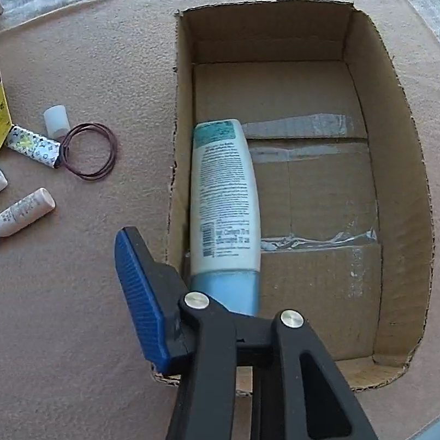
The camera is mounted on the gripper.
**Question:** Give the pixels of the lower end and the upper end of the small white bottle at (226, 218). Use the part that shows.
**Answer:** (220, 317) and (220, 120)

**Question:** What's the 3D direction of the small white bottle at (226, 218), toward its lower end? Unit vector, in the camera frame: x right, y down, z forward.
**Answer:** (0.01, 0.94, -0.35)

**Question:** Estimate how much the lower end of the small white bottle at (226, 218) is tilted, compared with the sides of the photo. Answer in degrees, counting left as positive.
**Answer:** 0

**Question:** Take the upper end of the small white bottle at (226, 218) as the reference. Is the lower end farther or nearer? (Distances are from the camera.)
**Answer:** nearer

